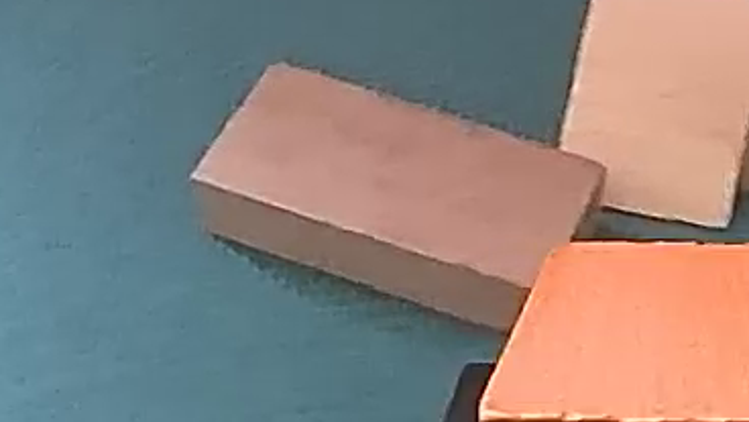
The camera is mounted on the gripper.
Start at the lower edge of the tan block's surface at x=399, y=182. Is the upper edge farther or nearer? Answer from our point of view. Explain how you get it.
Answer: Normal (right, down, forward): [-0.07, -0.59, -0.81]
Result: farther
